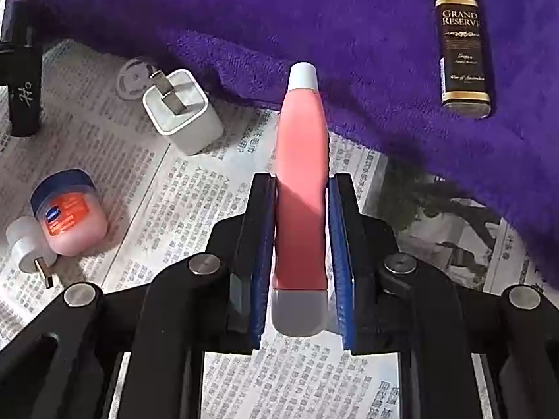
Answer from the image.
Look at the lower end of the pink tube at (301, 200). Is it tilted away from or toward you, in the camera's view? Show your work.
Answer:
Ends: lower (299, 337); upper (304, 62)
Axis, upper to lower (right, down, forward): (-0.04, 0.97, -0.24)
Result: toward me
